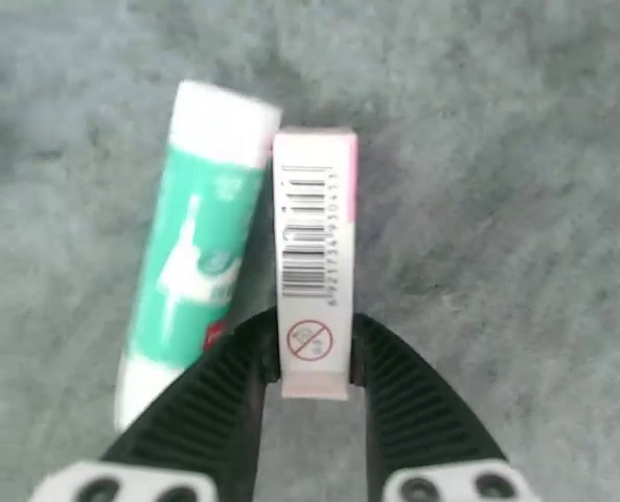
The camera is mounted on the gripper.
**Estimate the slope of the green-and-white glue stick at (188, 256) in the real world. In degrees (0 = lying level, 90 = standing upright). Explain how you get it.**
Ends: lower (141, 432); upper (233, 91)
Axis, upper to lower (right, down, forward): (-0.31, 0.91, 0.28)
Up: (0.01, 0.33, -0.94)
Result: 2 deg

